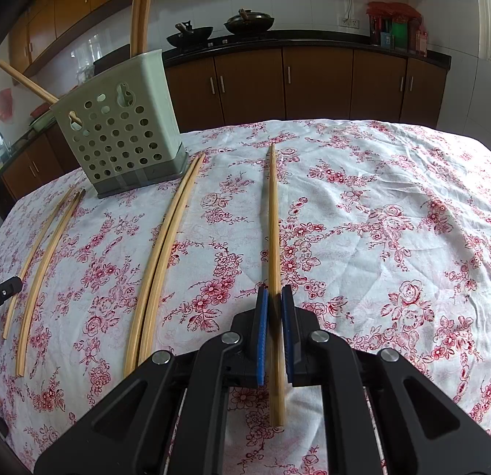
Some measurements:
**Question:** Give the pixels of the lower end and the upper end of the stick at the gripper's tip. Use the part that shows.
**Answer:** column 277, row 426 and column 272, row 143

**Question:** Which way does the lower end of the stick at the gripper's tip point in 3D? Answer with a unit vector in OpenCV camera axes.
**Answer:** (-0.07, 0.76, -0.65)

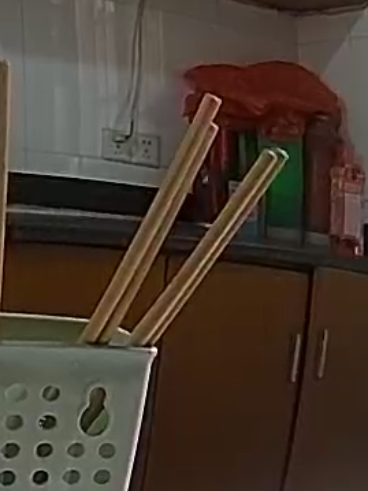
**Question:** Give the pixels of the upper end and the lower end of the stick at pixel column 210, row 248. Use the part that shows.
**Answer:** column 279, row 148 and column 137, row 347

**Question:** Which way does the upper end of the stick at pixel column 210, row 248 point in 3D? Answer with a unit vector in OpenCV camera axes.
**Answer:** (0.60, -0.79, -0.14)

